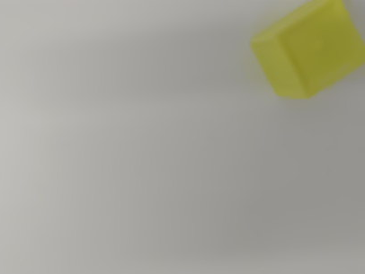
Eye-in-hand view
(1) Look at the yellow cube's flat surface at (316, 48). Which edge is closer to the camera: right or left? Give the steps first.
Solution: Normal (right, down, forward): (0.23, 0.07, -0.97)
Result: the left edge
